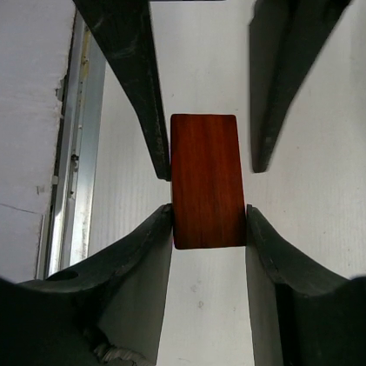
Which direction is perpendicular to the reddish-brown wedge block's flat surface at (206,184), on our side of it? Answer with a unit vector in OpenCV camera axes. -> x=0.03, y=-0.29, z=-0.96
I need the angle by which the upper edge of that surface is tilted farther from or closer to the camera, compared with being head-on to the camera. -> Farther from the camera by 17 deg.
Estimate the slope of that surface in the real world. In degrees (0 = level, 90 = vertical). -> 11 deg.
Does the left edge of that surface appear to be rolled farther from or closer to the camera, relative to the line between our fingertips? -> Closer to the camera.
